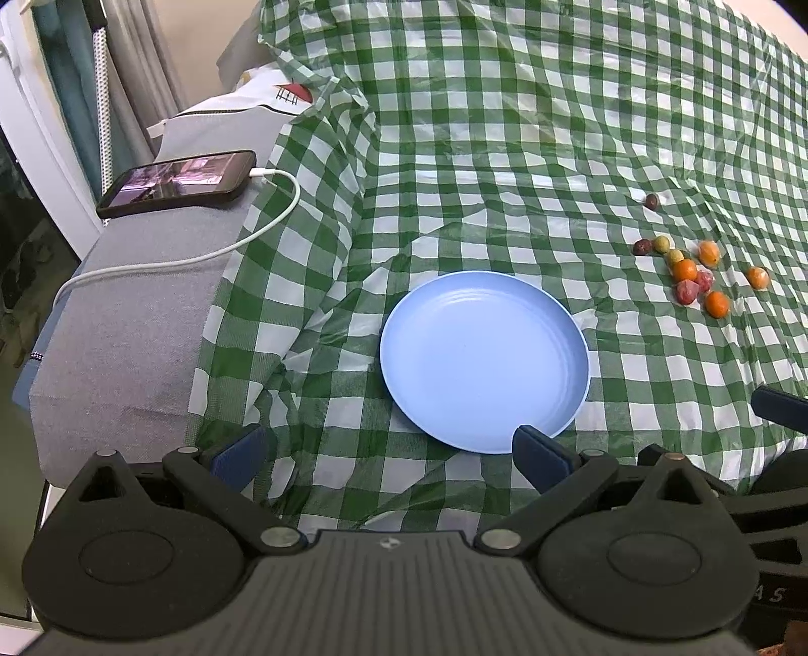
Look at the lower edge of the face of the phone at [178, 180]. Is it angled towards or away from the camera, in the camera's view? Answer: towards
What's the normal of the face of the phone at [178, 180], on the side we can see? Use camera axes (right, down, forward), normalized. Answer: (0.10, -0.56, -0.82)
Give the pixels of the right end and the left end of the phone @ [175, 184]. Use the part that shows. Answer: [256, 175] and [95, 199]
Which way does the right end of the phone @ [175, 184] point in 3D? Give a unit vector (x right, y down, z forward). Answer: (0.99, -0.01, 0.13)
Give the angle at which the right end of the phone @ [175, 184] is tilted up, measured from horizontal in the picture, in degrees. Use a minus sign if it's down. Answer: 9
